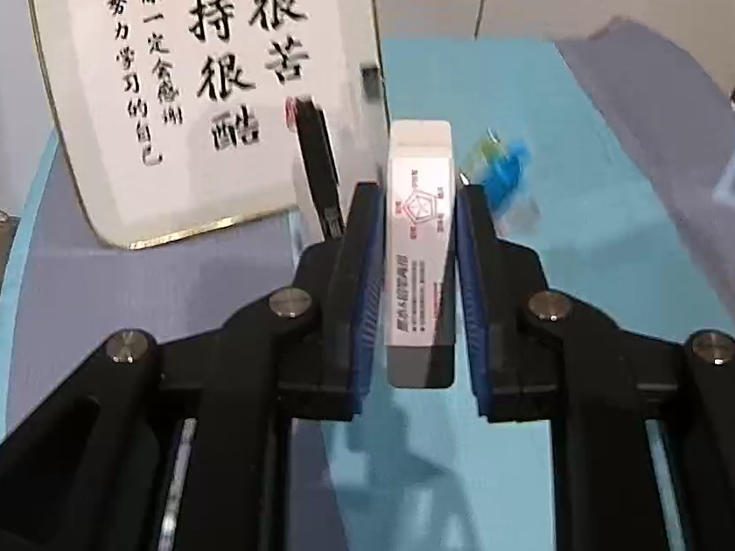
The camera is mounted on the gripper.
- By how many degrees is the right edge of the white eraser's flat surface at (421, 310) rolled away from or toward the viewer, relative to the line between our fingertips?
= Toward by 6 deg
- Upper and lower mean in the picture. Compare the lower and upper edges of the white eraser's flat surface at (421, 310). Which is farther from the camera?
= Lower
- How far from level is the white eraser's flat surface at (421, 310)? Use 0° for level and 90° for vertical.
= 41 deg
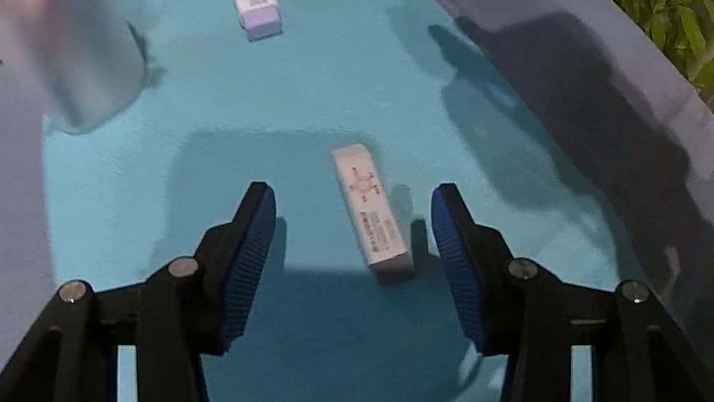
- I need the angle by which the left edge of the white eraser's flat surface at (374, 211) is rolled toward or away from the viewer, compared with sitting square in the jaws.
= 0 deg
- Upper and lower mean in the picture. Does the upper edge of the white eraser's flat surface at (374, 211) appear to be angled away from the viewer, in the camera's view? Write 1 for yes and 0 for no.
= 1
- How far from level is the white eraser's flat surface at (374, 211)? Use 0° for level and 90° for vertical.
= 1 deg
